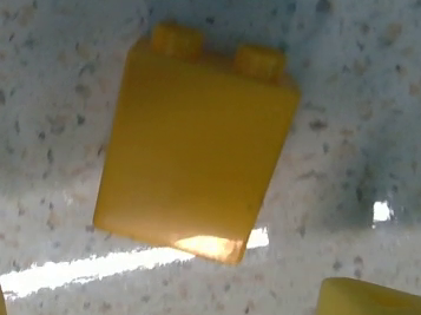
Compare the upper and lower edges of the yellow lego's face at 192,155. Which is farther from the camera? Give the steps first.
Normal (right, down, forward): [0.00, 0.41, -0.91]
Result: The lower edge
